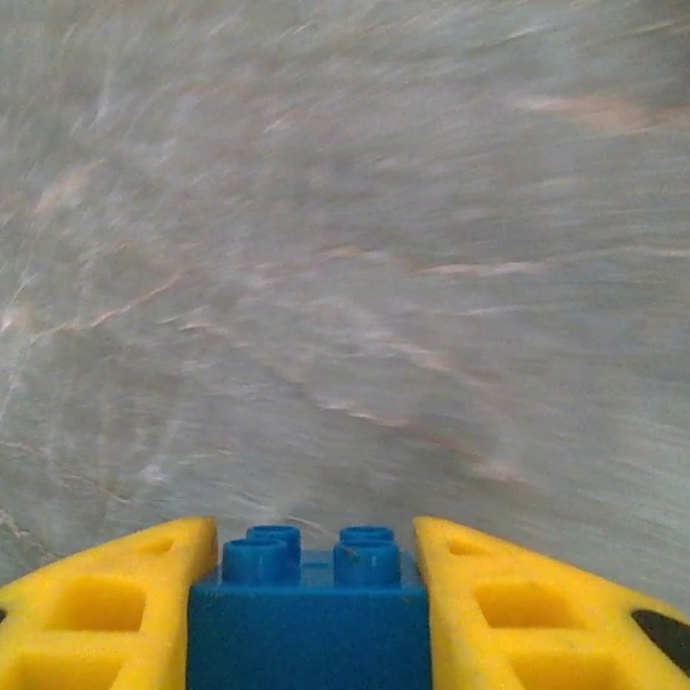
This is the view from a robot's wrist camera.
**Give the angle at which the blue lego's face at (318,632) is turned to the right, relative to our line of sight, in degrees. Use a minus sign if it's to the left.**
2

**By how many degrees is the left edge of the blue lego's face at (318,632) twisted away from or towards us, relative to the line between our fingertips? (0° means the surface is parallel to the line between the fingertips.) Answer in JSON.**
{"direction": "towards", "degrees": 1}

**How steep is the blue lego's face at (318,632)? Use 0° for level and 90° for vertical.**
12 degrees

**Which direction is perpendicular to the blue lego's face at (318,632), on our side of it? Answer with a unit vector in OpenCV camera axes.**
[0.07, -0.18, -0.98]

